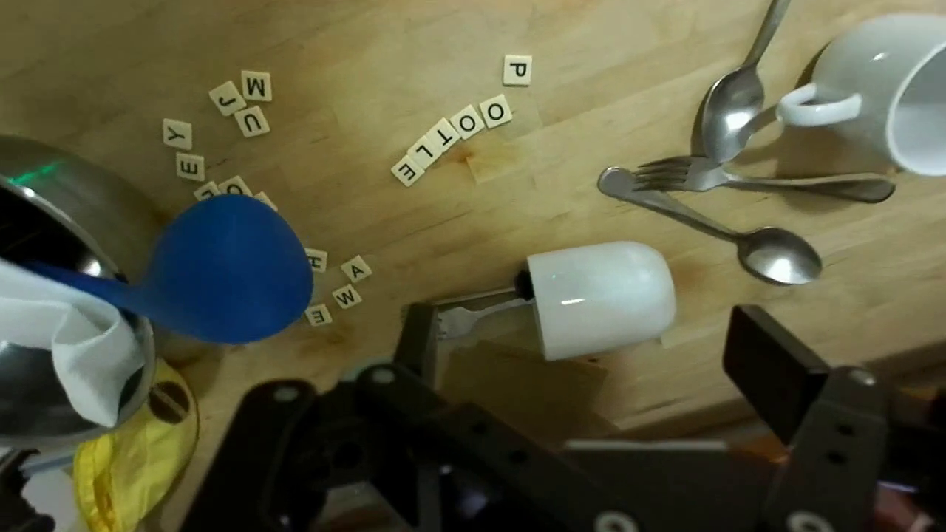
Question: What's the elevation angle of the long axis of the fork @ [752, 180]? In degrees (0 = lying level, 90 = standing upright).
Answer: 1°

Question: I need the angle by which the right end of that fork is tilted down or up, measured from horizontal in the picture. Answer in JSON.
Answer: {"direction": "down", "degrees": 5}

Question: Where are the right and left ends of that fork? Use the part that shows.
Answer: [894, 192] and [634, 170]

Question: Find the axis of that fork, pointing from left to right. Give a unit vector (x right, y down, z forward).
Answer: [1.00, 0.08, 0.04]

